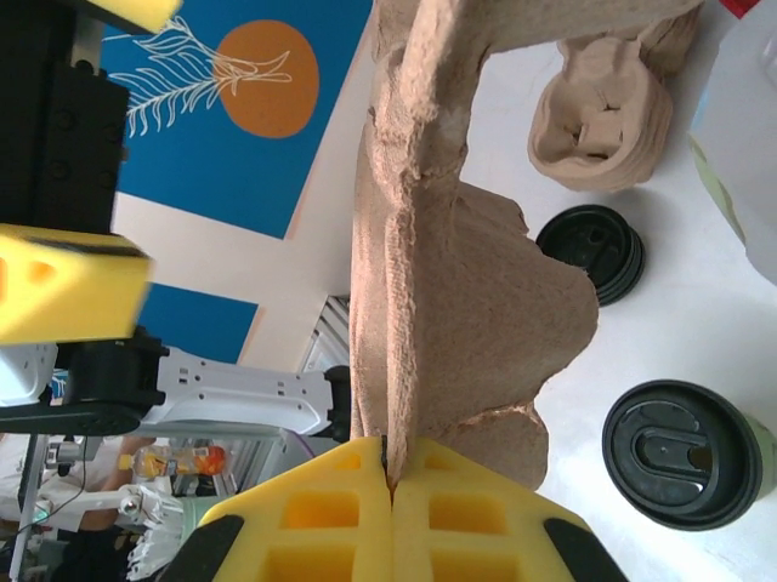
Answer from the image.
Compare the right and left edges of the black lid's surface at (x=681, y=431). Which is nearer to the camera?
right
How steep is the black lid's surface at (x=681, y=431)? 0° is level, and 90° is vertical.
2 degrees
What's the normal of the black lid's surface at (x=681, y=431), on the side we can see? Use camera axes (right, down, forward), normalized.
[-0.80, -0.21, -0.56]
